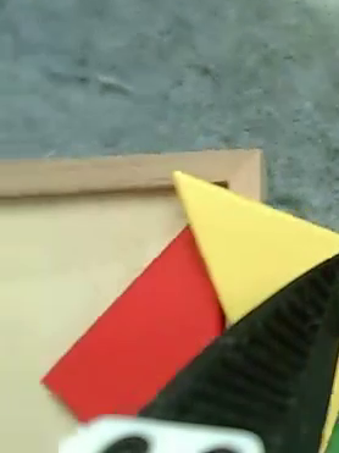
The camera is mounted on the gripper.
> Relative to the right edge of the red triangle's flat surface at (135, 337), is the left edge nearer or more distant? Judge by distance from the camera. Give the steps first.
Normal (right, down, forward): (-0.34, -0.05, -0.94)
Result: more distant
